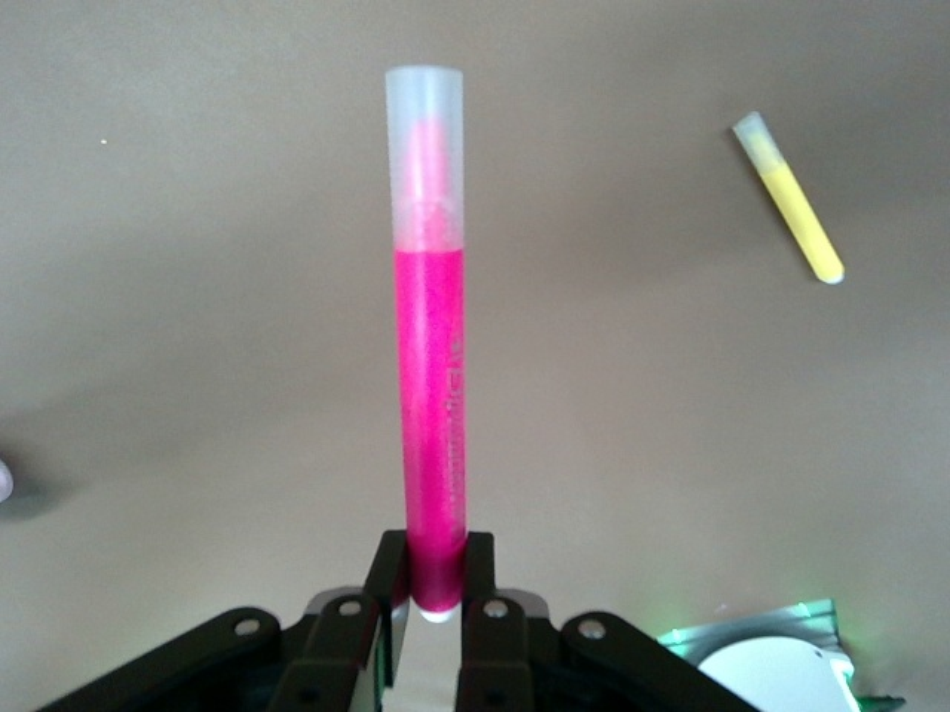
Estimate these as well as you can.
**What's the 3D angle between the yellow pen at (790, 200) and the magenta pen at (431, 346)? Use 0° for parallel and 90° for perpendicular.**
41 degrees

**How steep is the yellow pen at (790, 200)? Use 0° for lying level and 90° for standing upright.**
1 degree

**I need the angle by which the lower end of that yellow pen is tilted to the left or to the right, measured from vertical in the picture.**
30 degrees right

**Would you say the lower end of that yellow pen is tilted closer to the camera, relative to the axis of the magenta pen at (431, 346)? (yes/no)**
no

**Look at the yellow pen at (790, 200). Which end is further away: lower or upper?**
lower

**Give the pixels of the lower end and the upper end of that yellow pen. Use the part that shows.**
(837, 283) and (743, 118)

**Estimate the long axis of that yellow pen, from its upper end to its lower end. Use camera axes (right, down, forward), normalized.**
x=0.65, y=0.67, z=0.36

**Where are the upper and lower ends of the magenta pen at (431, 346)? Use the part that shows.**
(424, 67) and (438, 620)

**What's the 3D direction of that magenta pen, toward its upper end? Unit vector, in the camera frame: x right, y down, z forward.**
x=0.00, y=-0.96, z=-0.30

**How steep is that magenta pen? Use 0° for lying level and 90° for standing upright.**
13 degrees

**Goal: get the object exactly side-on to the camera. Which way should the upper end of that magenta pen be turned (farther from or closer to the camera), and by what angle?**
turn it 20 degrees farther from the camera

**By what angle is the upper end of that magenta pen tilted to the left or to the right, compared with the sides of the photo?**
1 degree left

